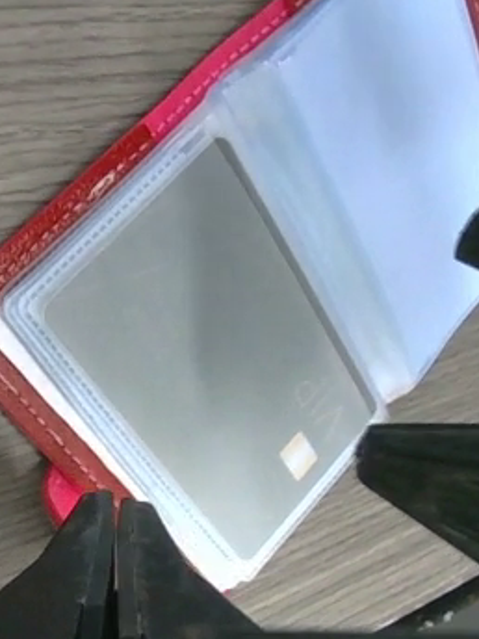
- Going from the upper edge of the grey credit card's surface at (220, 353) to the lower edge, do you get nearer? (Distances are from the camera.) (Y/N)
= N
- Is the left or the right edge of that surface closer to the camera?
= The left edge.
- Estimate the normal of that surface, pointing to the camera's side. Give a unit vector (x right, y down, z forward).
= x=0.63, y=0.11, z=-0.76
